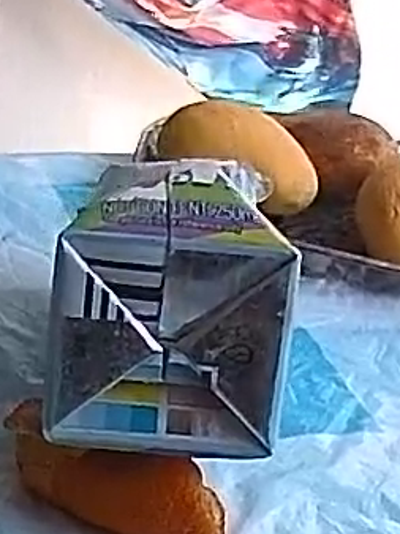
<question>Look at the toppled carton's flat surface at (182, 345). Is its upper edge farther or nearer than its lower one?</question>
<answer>Nearer.</answer>
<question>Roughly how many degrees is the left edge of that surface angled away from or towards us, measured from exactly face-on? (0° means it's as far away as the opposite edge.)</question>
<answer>3 degrees towards us.</answer>
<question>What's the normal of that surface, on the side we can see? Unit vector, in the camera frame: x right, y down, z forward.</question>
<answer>x=0.07, y=0.17, z=-0.98</answer>
